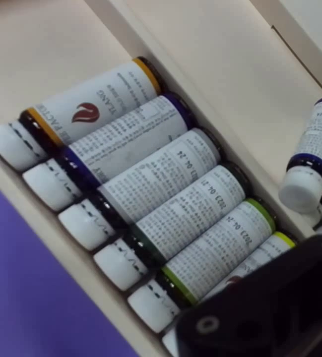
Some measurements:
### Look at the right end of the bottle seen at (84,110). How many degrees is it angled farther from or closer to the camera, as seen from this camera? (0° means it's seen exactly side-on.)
Farther by 6°.

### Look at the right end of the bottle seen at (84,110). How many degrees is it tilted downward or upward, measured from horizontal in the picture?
Up by 29°.

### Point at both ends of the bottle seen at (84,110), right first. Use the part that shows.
(156,70) and (1,156)

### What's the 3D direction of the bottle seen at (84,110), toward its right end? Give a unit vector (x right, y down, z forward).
(0.78, -0.61, 0.13)

